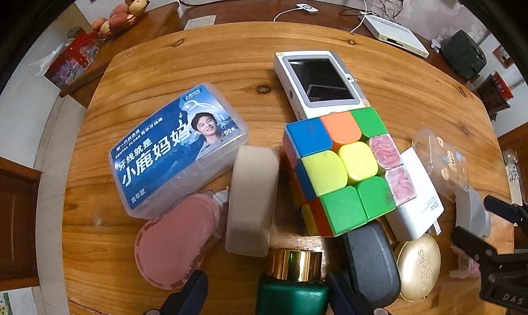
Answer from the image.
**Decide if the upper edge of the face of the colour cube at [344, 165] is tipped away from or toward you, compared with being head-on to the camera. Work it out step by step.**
Normal (right, down, forward): x=0.01, y=-0.39, z=-0.92
Result: Away.

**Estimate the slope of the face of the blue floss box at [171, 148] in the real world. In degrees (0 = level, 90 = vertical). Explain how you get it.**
Normal (right, down, forward): x=0.02, y=-0.39, z=-0.92
Up: x=0.01, y=-0.39, z=-0.92
Result: 0°.

